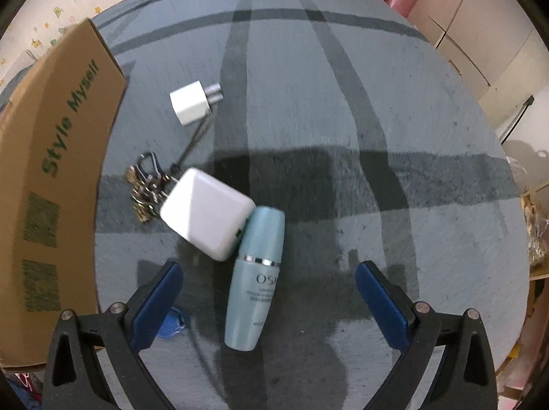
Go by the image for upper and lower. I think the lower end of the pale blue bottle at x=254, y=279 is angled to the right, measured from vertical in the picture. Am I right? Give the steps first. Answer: Ends: lower x=241, y=351; upper x=268, y=206
Result: no
